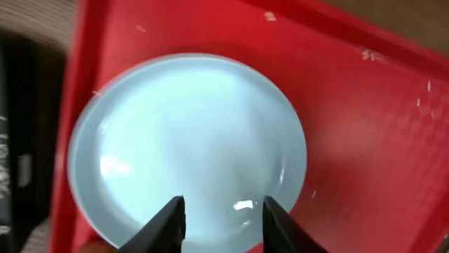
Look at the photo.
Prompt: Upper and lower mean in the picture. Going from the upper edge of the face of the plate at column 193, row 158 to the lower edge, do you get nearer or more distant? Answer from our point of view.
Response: More distant

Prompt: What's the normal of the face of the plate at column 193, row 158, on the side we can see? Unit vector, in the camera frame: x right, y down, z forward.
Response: [0.17, 0.29, -0.94]

